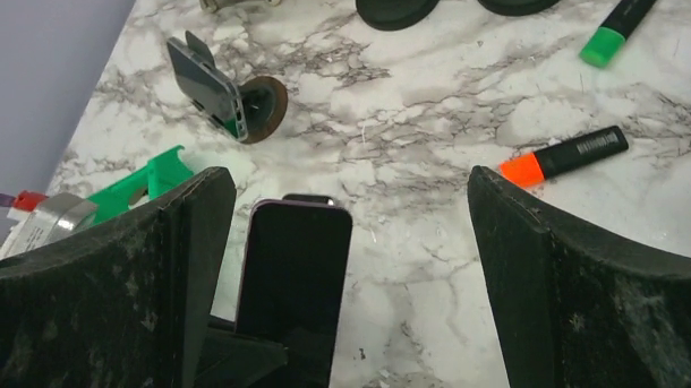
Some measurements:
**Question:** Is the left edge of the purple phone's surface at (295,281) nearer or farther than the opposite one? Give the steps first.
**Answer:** Normal (right, down, forward): [0.24, 0.19, -0.95]
Result: Nearer

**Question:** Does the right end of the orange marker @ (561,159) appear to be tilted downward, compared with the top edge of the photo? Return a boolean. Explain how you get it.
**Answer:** Ends: right (624,136); left (503,179)
Result: False

